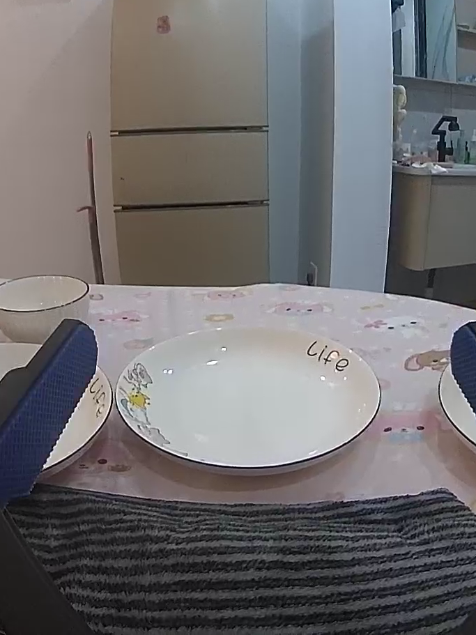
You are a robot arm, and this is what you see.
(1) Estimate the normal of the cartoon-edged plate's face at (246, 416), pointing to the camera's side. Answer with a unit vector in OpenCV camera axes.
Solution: [0.00, -0.91, -0.41]
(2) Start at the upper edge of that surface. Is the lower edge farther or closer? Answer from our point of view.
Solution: closer
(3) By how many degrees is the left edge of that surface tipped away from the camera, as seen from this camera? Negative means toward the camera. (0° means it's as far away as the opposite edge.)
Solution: 0
